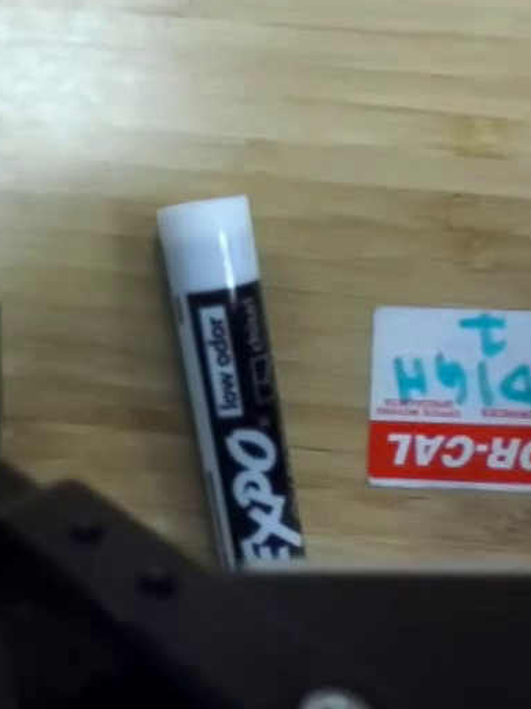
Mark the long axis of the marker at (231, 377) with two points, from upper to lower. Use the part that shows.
(202, 200) and (262, 565)
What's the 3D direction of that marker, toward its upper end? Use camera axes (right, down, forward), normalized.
(-0.14, -0.97, -0.21)
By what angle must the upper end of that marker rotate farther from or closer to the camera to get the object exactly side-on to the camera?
Turn it 13 degrees farther from the camera
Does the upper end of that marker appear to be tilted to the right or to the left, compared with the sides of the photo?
Left
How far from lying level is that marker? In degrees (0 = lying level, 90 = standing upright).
0 degrees
